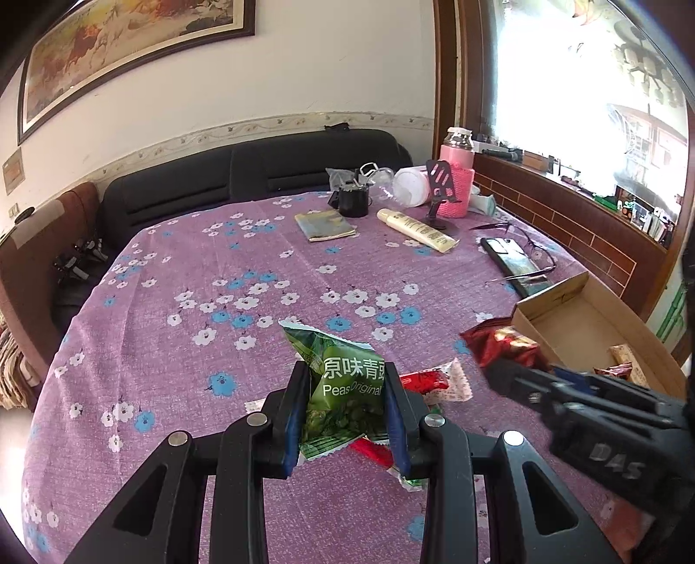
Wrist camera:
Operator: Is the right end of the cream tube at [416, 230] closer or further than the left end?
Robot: closer
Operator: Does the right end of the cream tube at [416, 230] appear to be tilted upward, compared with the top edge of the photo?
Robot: no
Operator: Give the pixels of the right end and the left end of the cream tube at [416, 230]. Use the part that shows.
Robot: [454, 249] and [377, 211]
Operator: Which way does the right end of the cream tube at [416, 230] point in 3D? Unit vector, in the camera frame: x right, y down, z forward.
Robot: (0.68, 0.48, -0.55)
